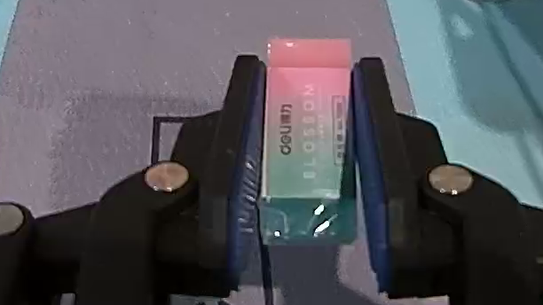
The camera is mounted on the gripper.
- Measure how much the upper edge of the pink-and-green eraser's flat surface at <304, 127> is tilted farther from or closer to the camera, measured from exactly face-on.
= farther by 23°
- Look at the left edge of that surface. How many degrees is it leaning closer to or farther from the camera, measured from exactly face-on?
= farther by 4°
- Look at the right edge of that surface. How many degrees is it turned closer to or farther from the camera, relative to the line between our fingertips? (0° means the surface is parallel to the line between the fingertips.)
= closer by 3°
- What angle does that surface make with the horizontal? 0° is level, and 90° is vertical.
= 11°
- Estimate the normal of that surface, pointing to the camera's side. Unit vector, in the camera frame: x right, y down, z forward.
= (-0.11, -0.35, -0.93)
